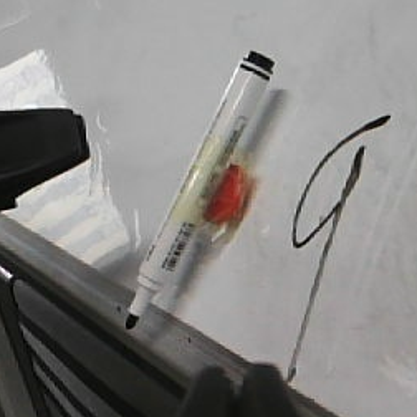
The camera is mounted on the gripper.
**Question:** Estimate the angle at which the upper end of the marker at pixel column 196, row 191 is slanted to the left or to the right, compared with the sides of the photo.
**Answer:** 26° right

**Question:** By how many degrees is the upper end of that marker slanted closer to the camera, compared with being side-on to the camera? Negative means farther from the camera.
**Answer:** 6

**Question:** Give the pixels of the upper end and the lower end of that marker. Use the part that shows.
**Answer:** column 263, row 55 and column 129, row 329

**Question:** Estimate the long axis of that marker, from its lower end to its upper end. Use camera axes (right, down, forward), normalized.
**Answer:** [0.44, -0.89, -0.11]

